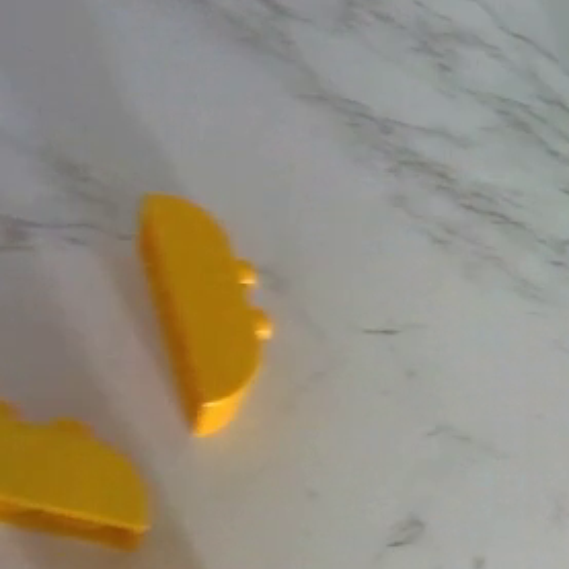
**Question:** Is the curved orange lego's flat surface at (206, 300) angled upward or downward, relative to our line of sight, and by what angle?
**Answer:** up by 24 degrees

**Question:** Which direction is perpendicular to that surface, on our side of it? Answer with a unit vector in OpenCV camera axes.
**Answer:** (0.14, -0.42, -0.90)

